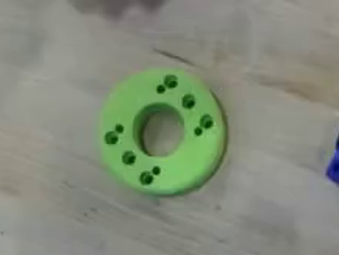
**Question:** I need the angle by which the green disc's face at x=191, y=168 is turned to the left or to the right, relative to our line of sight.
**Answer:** 12 deg left.

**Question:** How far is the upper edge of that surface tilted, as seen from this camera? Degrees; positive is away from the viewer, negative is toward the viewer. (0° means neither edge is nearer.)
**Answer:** 10

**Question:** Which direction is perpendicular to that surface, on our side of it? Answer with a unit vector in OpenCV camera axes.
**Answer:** (-0.23, -0.23, -0.94)

